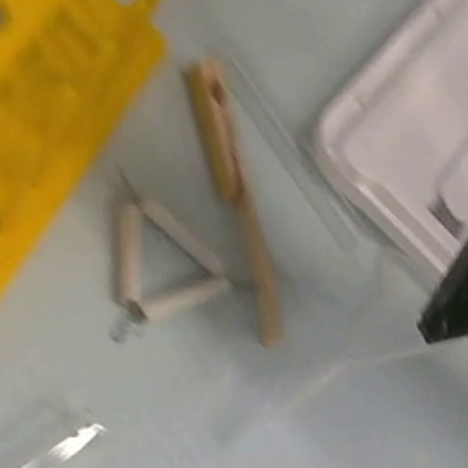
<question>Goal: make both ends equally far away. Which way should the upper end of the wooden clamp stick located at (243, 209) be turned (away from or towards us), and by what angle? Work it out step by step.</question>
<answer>Ends: upper (198, 63); lower (283, 342)
Axis, lower to upper (right, down, forward): (-0.27, -0.88, 0.39)
Result: Turn it 25° towards us</answer>
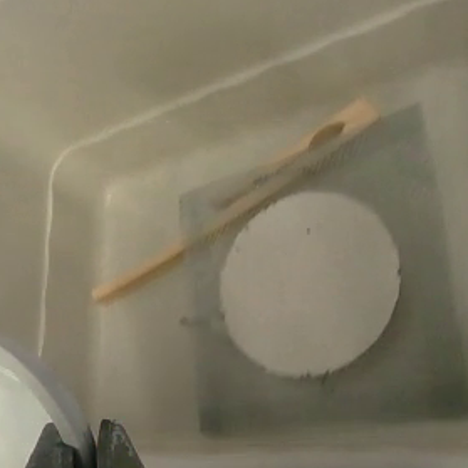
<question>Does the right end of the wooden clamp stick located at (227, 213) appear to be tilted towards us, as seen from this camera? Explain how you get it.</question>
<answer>Ends: right (373, 106); left (99, 308)
Axis, left to right (right, down, forward): (0.79, -0.56, -0.26)
Result: Yes</answer>
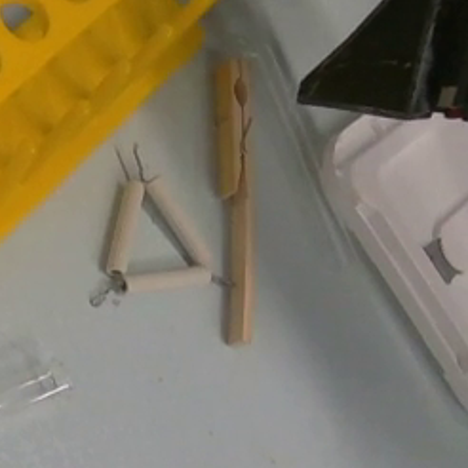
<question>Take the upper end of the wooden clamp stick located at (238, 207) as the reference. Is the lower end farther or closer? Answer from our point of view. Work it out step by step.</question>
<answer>Ends: lower (244, 344); upper (231, 59)
Axis, upper to lower (right, down, forward): (0.07, 0.94, -0.32)
Result: Closer</answer>
